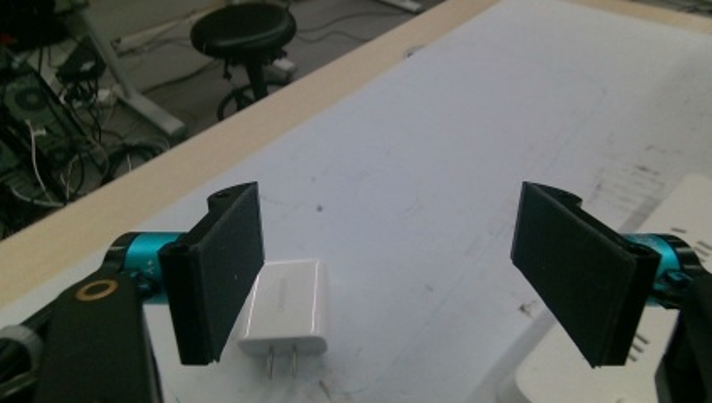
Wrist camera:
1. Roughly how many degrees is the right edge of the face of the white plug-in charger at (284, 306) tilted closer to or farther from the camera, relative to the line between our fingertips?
Closer by 1°
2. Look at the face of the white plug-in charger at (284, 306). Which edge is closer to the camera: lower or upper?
Lower
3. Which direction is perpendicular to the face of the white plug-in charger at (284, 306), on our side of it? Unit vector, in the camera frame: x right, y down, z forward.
x=-0.02, y=-0.70, z=-0.72
